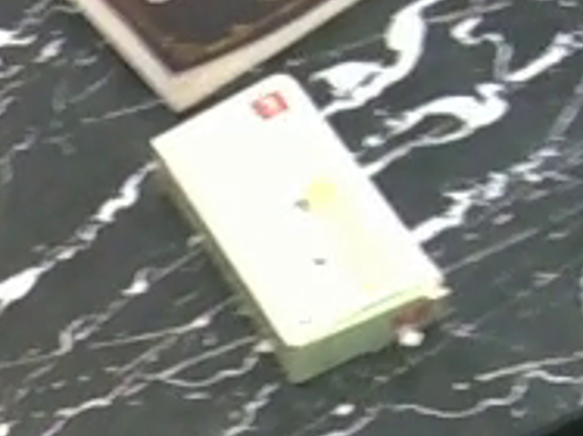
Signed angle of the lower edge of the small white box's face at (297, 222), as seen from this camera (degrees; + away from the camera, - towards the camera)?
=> -32
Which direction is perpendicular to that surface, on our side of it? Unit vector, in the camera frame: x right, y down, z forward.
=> [-0.08, -0.53, -0.85]
